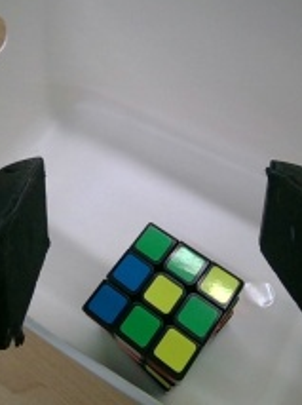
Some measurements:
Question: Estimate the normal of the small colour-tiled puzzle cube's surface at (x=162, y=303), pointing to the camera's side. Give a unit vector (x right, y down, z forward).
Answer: (-0.05, -0.43, -0.90)

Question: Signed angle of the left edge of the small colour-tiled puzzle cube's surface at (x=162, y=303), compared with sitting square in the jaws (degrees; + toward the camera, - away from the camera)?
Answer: -7

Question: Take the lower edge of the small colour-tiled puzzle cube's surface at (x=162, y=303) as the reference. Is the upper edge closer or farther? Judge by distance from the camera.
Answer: farther

